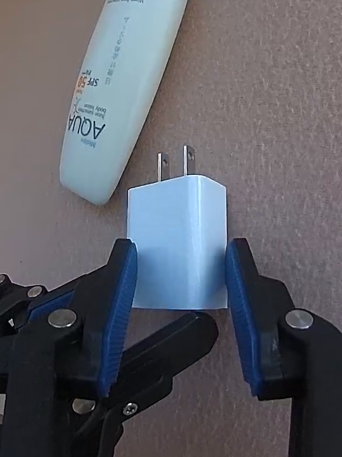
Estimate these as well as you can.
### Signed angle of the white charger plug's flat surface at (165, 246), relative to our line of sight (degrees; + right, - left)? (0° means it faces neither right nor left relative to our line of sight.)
-35

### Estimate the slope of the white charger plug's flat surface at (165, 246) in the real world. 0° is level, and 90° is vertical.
0°

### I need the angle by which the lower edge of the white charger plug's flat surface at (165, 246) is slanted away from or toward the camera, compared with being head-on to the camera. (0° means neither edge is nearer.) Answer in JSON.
{"direction": "none", "degrees": 0}

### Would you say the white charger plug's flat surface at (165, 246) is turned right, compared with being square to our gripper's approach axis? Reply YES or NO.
NO

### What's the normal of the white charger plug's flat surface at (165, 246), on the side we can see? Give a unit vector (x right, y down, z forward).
[-0.56, -0.03, -0.83]

